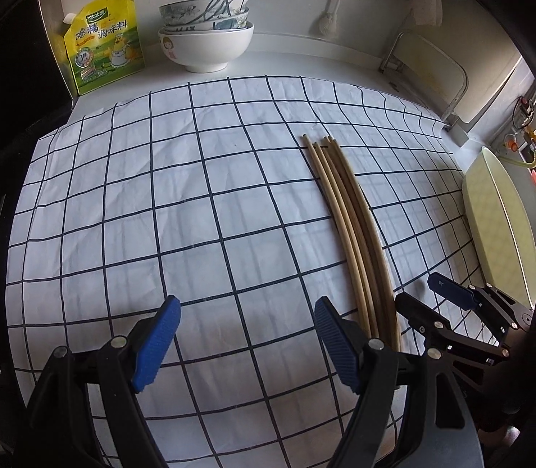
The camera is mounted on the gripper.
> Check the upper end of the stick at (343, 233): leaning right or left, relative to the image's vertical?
left
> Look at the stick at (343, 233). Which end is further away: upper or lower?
upper
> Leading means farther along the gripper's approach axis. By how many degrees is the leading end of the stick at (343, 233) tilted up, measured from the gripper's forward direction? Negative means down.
55
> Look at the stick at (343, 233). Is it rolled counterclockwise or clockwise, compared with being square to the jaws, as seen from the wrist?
counterclockwise
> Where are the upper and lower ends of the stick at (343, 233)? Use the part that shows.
(305, 134) and (367, 336)
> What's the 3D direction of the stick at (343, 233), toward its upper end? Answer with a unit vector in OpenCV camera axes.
[-0.19, -0.92, 0.35]
